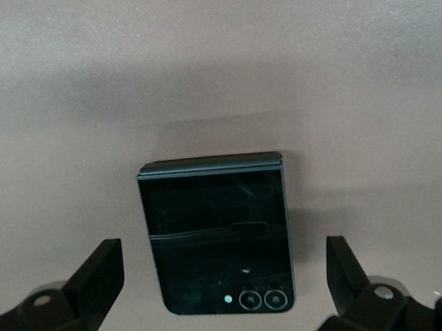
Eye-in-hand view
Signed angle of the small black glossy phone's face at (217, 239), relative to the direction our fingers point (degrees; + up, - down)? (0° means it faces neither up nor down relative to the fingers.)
-5
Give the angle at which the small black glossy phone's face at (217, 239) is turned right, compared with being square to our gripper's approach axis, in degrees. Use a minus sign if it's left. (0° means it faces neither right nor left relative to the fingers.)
-5
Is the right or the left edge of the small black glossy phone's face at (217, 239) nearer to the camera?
right
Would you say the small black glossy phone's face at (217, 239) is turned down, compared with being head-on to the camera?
yes
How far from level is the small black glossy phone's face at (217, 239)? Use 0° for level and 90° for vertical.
1 degree
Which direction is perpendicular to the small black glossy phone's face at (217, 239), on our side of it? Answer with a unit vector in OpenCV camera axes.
x=-0.15, y=0.33, z=-0.93
